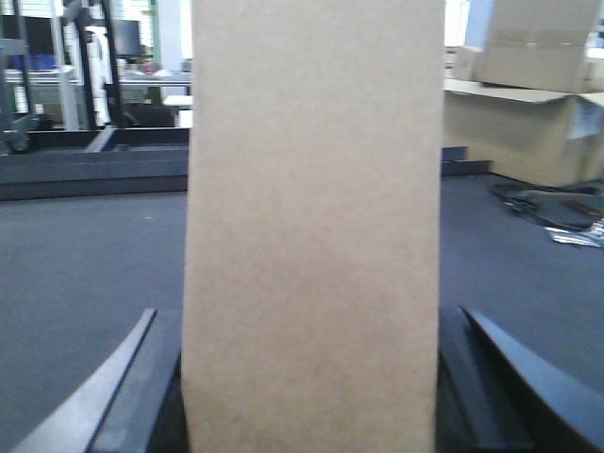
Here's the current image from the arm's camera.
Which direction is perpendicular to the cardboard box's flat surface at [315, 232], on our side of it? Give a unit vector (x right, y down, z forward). [0.03, 0.05, -1.00]
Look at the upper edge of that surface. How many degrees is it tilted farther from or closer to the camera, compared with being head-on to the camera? closer to the camera by 4°
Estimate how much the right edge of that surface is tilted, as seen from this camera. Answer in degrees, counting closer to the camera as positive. -3
